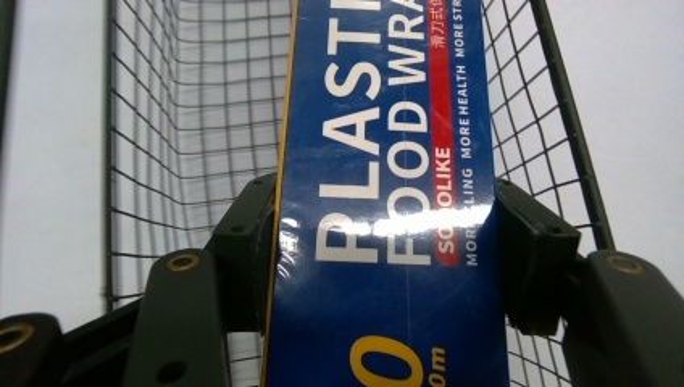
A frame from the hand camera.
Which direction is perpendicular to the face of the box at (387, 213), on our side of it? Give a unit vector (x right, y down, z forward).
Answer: [-0.02, -0.26, -0.96]
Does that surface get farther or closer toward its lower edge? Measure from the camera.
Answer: closer
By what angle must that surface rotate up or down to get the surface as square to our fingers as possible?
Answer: turn it 33° down
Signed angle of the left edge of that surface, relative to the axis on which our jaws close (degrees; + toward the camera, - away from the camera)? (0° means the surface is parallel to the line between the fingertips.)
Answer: -1
